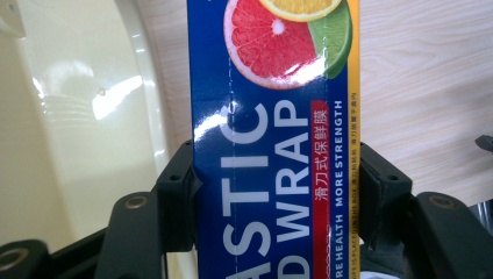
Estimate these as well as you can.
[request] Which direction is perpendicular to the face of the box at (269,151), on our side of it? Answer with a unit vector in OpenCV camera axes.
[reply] x=-0.01, y=0.05, z=-1.00
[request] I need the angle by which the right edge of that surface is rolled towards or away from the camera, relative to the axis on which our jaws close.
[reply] 0 deg
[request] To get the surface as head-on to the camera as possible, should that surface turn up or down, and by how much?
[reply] turn it up by 6 deg
